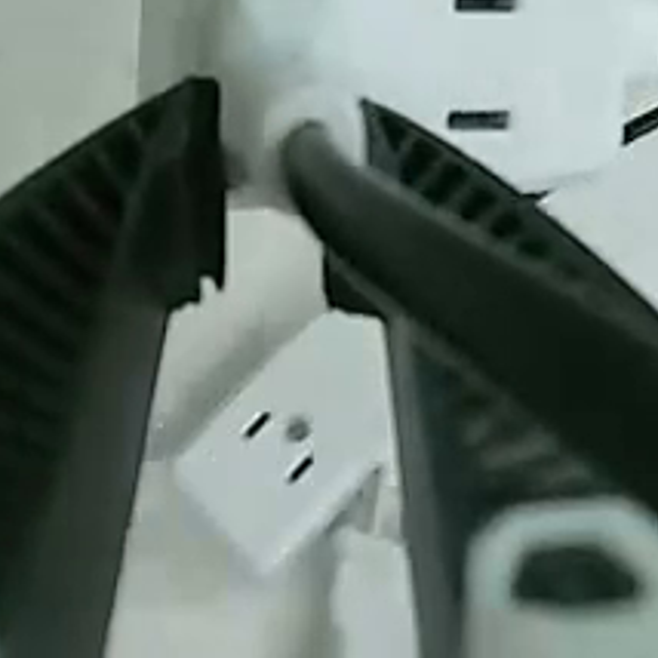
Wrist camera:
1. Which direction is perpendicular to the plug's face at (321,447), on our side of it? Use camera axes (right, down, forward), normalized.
x=-0.01, y=-0.22, z=-0.98
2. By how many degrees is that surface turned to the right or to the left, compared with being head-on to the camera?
1° left
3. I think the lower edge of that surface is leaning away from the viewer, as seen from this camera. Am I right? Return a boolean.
false
